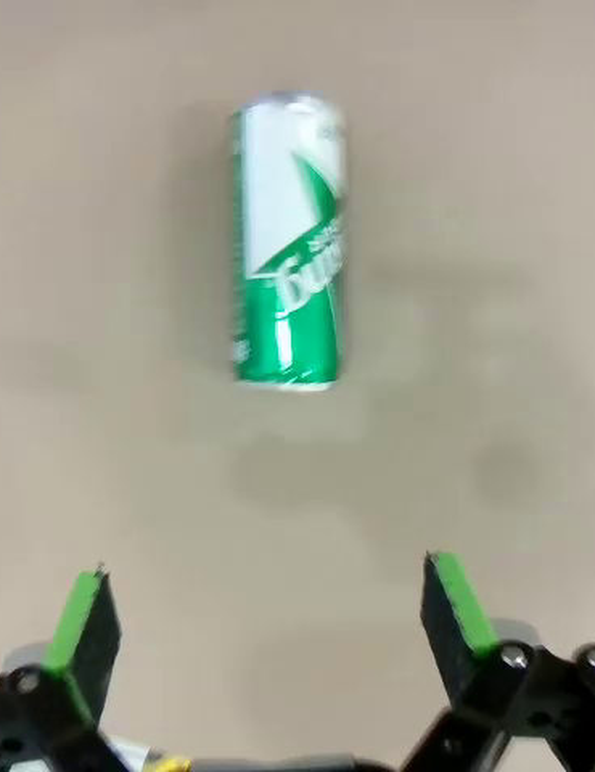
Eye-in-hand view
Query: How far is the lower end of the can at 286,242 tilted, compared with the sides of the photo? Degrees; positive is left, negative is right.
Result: -1
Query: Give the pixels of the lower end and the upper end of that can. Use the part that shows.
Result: 289,390 and 283,94
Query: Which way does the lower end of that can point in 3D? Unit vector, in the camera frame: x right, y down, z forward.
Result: [0.02, 0.99, 0.12]
